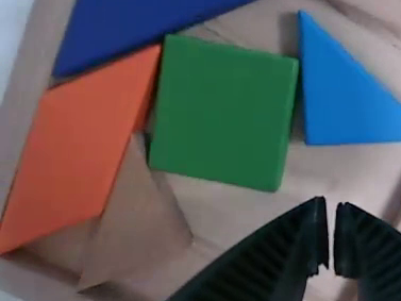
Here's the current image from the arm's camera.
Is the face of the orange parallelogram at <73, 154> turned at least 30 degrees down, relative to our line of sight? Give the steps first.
Normal (right, down, forward): x=-0.35, y=0.21, z=-0.91
Result: nope
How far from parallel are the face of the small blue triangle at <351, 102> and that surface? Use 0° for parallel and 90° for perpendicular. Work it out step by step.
Normal (right, down, forward): x=-0.29, y=0.12, z=-0.95
Other normal: x=-0.35, y=0.21, z=-0.91
Result: 7 degrees
